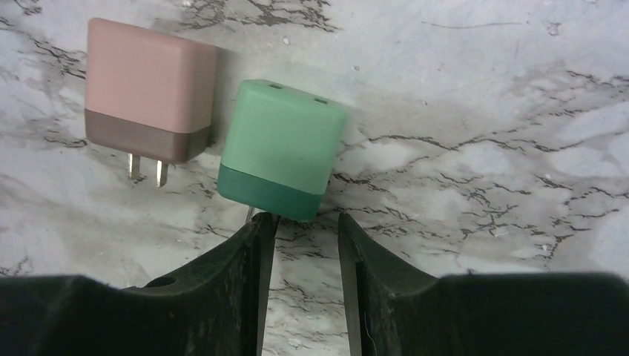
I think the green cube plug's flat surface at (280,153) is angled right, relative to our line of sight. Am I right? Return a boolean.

false

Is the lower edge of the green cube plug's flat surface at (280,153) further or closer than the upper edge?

further

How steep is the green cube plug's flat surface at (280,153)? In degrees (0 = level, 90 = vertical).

4°

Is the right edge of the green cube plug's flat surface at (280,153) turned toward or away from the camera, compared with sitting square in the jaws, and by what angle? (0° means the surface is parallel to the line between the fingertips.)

toward by 4°

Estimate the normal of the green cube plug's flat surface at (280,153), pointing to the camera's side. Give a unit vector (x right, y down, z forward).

(-0.08, 0.27, -0.96)

